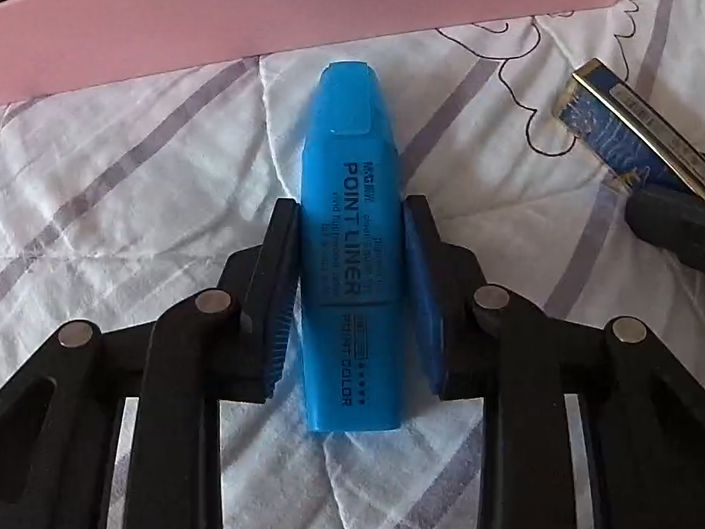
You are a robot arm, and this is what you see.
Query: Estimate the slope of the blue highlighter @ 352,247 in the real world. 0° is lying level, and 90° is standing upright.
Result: 6°
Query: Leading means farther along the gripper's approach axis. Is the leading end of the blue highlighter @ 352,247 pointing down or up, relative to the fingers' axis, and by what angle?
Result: 41° up
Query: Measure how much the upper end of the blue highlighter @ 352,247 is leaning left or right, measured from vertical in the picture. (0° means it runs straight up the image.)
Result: 2° left
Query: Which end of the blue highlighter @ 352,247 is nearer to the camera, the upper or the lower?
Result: Lower
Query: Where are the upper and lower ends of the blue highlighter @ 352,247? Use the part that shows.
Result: 345,61 and 358,431
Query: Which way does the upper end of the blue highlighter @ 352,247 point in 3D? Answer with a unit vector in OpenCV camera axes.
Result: (-0.04, -0.98, 0.21)
